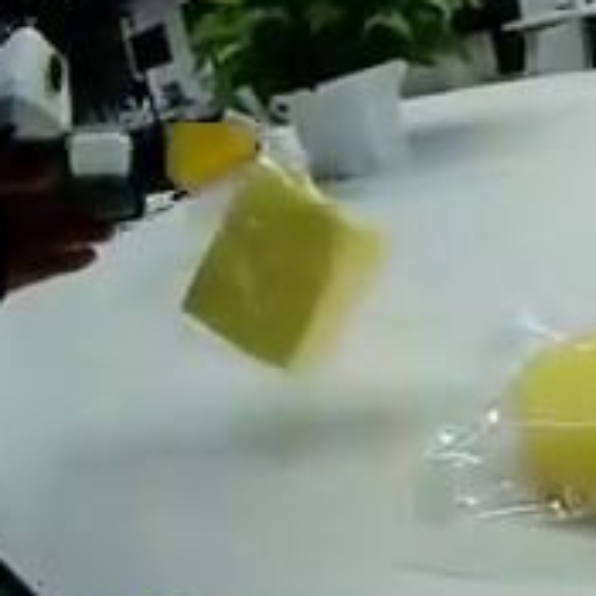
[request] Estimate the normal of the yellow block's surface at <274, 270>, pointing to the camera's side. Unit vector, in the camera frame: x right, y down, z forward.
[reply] (-0.32, 0.04, -0.95)
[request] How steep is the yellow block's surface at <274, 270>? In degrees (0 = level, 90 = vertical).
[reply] 67°
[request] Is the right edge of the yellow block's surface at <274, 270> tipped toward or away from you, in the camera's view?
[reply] toward
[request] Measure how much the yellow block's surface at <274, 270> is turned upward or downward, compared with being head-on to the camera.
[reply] 0°
